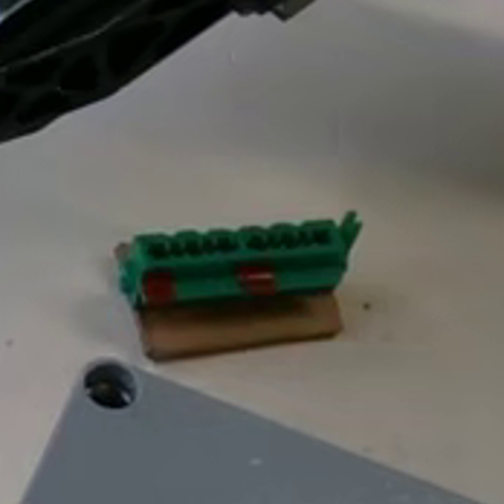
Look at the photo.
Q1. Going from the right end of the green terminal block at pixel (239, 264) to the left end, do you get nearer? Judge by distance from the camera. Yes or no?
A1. Yes

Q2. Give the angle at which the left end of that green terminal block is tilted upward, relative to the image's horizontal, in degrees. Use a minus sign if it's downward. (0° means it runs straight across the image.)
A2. -4

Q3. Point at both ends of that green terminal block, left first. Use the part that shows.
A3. (119, 273) and (362, 255)

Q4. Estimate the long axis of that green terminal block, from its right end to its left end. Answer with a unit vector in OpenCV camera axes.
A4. x=-0.91, y=0.05, z=-0.42

